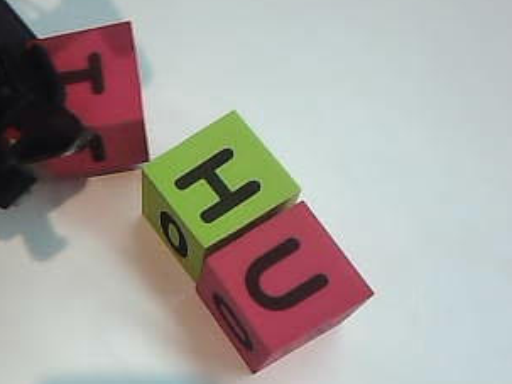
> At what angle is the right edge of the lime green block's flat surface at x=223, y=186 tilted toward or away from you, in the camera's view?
away by 6°
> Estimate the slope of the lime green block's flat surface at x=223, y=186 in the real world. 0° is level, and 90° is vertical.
1°
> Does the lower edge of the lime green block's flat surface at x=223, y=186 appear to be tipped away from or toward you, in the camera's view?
toward
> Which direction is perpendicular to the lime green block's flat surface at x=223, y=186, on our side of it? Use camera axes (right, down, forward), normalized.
x=0.12, y=-0.46, z=-0.88
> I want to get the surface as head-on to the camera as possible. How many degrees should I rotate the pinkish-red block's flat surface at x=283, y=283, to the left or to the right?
turn it left by 11°
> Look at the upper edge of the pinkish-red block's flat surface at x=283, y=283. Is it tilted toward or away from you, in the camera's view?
away
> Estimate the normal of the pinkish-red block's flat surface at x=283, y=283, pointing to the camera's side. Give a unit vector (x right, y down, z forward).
x=0.14, y=-0.42, z=-0.90
